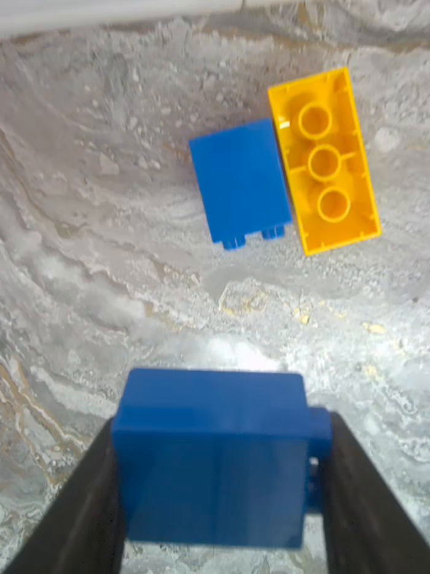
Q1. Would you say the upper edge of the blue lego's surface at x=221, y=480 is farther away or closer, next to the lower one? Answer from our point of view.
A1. closer

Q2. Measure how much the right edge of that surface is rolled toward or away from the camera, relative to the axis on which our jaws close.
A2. toward by 2 deg

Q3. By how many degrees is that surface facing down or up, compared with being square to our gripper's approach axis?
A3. up by 10 deg

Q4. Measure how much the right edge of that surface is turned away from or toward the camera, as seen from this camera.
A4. toward by 4 deg

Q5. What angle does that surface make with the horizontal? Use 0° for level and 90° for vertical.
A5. 10 deg

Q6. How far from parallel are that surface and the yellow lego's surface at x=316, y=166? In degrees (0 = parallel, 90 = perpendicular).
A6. 13 deg

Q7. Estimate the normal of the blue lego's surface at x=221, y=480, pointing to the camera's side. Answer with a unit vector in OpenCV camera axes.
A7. [-0.06, 0.47, -0.88]

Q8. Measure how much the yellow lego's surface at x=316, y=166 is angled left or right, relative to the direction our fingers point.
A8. right by 3 deg

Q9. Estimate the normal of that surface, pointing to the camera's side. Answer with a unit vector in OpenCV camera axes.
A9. [0.02, 0.27, -0.96]

